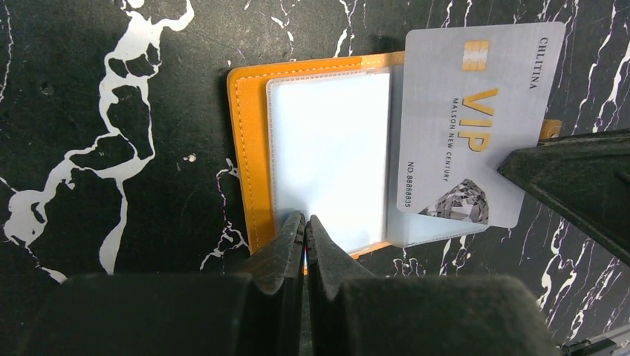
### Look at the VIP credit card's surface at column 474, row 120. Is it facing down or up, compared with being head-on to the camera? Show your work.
Normal (right, down, forward): x=-0.35, y=0.41, z=-0.84
Result: Down

